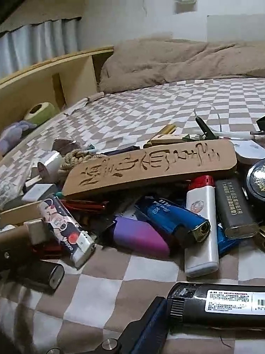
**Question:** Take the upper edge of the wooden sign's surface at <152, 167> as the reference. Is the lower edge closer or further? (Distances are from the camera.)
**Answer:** Closer

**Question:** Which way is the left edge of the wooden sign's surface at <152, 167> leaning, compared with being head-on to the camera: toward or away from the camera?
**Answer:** Away from the camera

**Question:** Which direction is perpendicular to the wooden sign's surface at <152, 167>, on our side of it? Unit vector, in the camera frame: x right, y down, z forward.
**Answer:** [-0.34, -0.68, -0.65]

